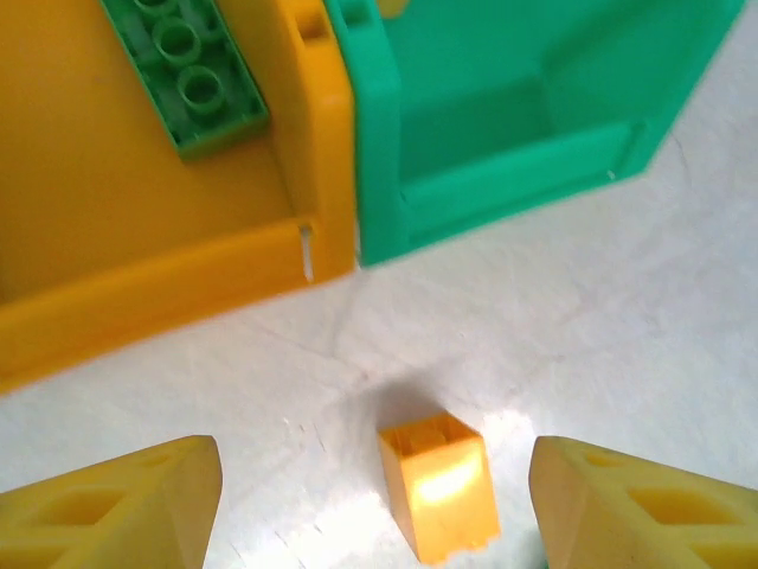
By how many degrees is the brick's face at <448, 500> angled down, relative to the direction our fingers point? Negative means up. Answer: -25
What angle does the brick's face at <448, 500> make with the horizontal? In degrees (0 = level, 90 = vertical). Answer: 2 deg.
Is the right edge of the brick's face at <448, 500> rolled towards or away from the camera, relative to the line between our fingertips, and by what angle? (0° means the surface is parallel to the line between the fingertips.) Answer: Away from the camera by 14 deg.
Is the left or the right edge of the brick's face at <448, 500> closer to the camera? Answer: The left edge.
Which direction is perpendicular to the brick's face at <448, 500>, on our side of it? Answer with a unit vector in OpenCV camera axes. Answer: (0.25, 0.02, -0.97)
